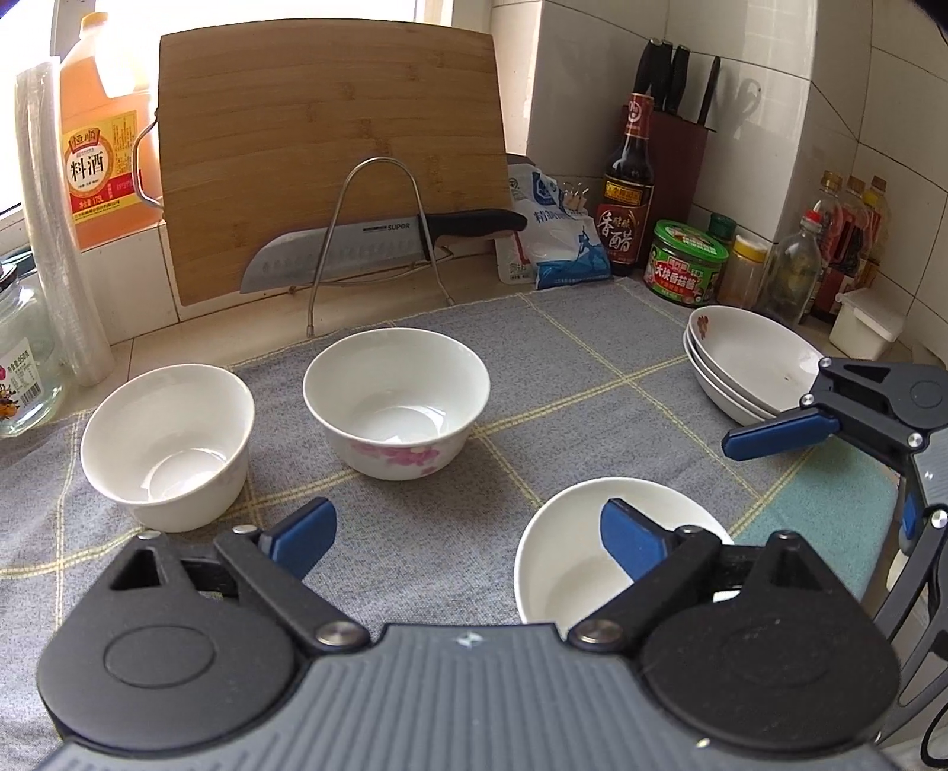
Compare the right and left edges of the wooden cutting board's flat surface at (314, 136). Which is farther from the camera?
the right edge
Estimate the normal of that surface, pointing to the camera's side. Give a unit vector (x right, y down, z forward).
x=0.59, y=0.25, z=-0.77
